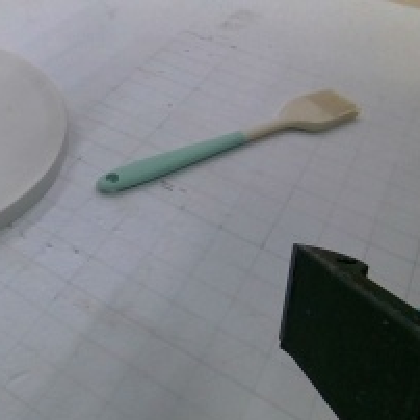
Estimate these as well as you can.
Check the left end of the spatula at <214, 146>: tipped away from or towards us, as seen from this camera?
towards
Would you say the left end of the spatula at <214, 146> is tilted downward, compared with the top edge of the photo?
yes
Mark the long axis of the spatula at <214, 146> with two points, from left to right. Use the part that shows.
<97, 188> and <353, 96>
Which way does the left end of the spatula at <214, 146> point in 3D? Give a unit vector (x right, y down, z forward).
(-0.75, 0.32, -0.59)
